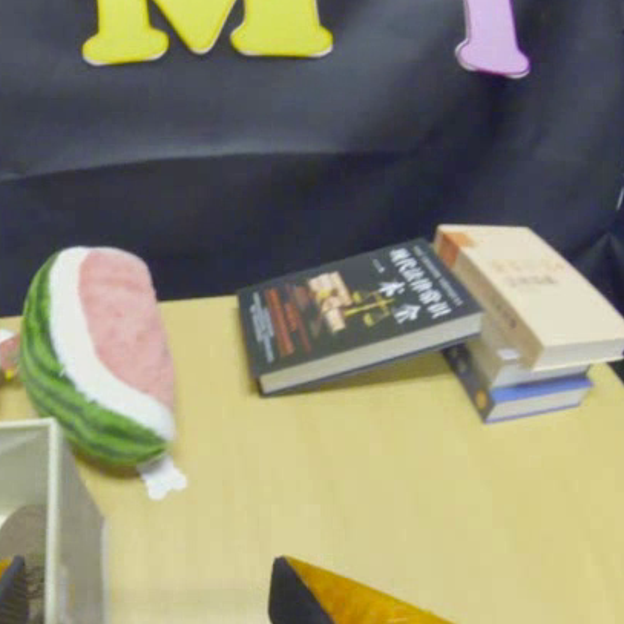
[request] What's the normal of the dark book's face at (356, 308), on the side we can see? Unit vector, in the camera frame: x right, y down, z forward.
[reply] [-0.19, -0.72, -0.67]
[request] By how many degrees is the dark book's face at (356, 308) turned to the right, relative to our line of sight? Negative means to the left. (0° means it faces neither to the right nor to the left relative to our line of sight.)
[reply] -11
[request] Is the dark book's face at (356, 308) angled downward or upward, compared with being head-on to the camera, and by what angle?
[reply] up by 47°
